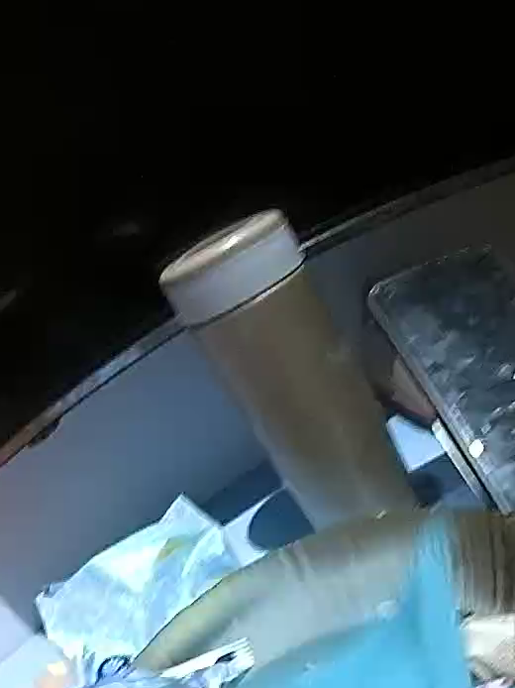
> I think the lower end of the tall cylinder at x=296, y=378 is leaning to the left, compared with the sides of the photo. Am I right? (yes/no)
No.
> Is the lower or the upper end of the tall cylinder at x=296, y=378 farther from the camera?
The lower end.
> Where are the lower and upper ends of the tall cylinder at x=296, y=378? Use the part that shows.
x=374, y=527 and x=219, y=231
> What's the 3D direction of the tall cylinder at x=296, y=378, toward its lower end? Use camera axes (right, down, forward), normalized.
x=0.46, y=0.84, z=0.30
